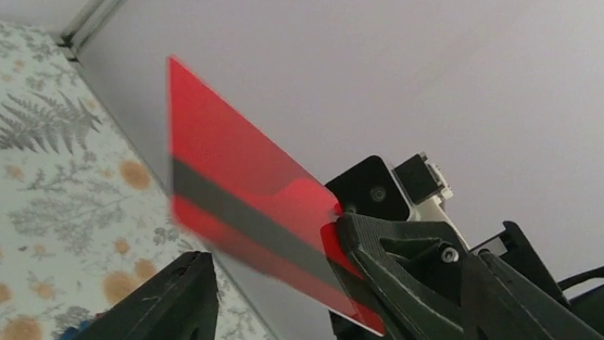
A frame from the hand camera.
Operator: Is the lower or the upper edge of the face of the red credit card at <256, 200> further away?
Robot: upper
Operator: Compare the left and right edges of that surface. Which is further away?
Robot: right
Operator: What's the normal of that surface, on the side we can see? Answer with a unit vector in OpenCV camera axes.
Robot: x=0.82, y=-0.49, z=-0.30
